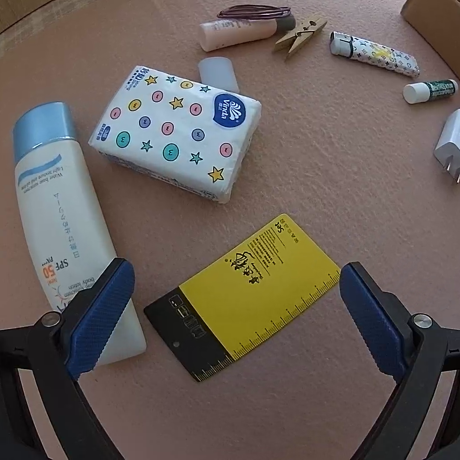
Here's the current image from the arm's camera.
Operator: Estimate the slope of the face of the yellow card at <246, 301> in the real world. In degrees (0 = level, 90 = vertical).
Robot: 0 deg
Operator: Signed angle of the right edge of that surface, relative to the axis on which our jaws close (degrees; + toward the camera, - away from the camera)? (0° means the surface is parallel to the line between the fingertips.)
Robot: -4
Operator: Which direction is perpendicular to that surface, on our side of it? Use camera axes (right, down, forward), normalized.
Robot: [0.06, -0.11, -0.99]
